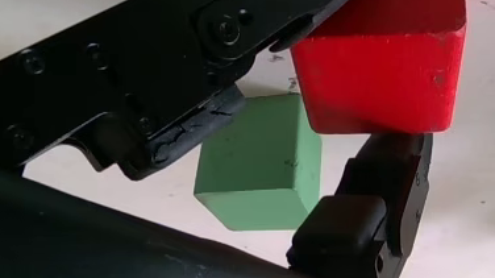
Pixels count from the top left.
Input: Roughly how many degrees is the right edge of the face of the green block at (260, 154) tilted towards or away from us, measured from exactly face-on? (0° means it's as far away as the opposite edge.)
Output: 19° towards us
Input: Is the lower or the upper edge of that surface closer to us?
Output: the lower edge
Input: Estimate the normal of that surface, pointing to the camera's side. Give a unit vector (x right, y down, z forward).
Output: x=-0.30, y=-0.53, z=-0.79
